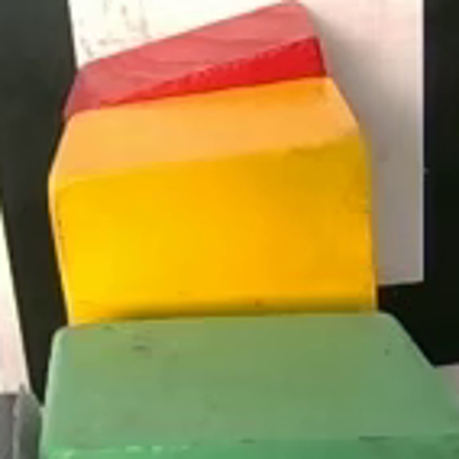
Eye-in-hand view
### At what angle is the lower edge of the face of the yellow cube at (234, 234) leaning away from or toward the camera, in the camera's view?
3° away.

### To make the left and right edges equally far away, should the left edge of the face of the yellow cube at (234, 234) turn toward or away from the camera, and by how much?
0°.

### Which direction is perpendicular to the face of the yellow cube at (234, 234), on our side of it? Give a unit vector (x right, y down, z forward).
[0.00, 0.06, -1.00]

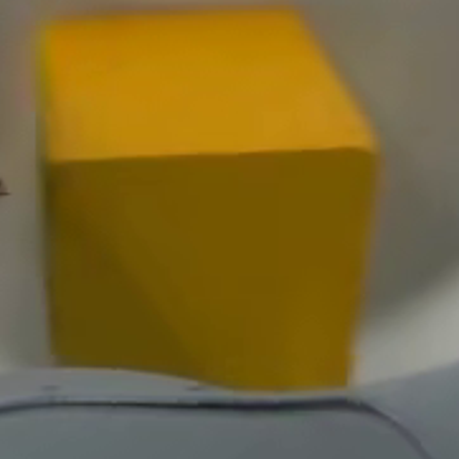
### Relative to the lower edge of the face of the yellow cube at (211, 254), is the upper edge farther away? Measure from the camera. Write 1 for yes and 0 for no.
0

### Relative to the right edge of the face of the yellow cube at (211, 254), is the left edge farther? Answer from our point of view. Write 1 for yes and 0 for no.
0

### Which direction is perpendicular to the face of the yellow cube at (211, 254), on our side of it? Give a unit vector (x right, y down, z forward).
[0.16, 0.54, -0.83]

